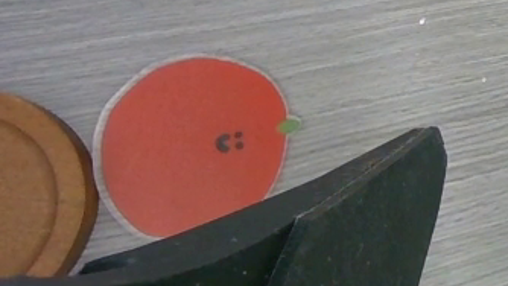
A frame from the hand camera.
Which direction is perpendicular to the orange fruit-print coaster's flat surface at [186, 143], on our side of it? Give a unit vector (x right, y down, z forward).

[-0.25, -0.13, -0.96]

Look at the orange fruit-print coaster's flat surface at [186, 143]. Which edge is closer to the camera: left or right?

the right edge

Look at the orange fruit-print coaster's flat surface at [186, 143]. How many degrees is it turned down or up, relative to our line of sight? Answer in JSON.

{"direction": "up", "degrees": 8}

